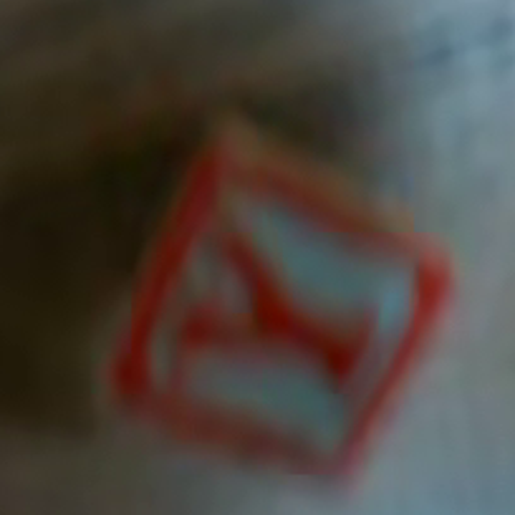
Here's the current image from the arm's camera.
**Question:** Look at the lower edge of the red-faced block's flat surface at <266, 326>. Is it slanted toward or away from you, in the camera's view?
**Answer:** Away

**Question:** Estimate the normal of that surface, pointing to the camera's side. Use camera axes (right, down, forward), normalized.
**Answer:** (-0.05, 0.16, -0.99)

